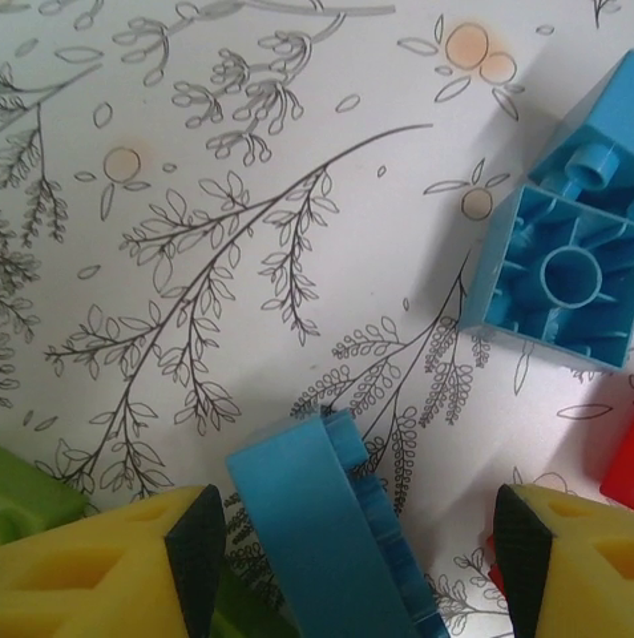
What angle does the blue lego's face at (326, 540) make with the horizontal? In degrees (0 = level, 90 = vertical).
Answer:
3°
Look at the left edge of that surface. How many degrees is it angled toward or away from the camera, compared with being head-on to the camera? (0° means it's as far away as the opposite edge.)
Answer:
away by 3°
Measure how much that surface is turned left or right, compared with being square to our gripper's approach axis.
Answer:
0°
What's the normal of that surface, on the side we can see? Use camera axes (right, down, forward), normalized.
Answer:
[-0.07, -0.07, -1.00]
